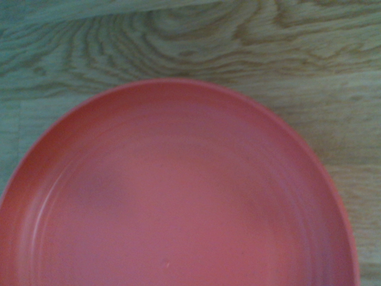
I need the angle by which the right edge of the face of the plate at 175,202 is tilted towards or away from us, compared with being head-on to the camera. 13 degrees towards
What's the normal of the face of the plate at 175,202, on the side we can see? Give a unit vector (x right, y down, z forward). x=-0.18, y=-0.05, z=-0.98
